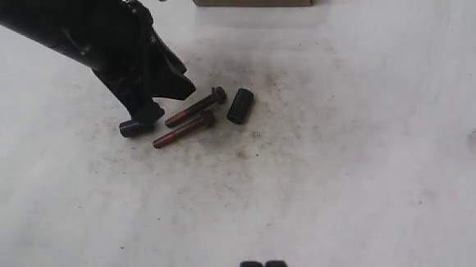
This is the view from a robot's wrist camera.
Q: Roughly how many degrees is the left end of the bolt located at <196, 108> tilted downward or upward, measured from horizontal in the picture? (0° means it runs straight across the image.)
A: Down by 30°.
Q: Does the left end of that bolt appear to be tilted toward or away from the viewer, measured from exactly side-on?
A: Away.
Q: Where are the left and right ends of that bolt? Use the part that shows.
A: <166, 126> and <225, 91>
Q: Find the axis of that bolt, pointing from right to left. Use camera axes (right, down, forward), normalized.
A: [-0.85, 0.47, 0.23]
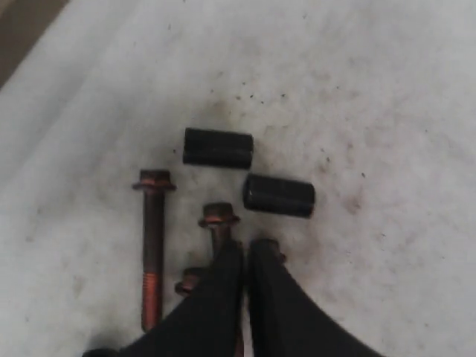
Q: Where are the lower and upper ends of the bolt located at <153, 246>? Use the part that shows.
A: <151, 330> and <156, 170>
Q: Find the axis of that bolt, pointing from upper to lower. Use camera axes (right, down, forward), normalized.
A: [-0.02, 1.00, 0.02]
